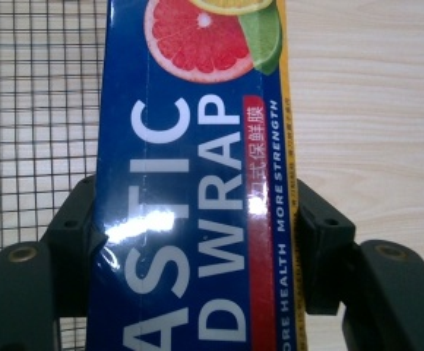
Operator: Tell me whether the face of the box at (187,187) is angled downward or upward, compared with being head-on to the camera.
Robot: Up.
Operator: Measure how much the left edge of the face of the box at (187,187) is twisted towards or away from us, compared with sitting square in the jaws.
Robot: 0 degrees.
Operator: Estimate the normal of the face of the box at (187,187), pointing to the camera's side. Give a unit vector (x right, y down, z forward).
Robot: (0.17, -0.20, -0.97)
